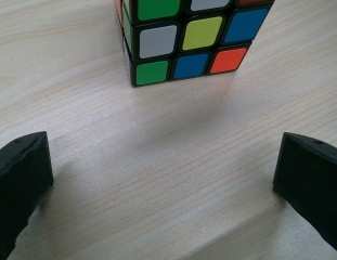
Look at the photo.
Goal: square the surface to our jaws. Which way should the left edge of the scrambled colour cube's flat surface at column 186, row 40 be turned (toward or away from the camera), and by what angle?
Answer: Turn it 11° away from the camera.
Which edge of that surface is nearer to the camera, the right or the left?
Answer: The left edge.
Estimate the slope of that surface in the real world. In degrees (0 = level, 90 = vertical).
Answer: 86°.
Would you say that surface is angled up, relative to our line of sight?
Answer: Nope.
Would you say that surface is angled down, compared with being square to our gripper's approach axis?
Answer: Yep.
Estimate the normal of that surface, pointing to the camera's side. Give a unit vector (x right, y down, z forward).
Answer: (0.25, 0.84, -0.48)
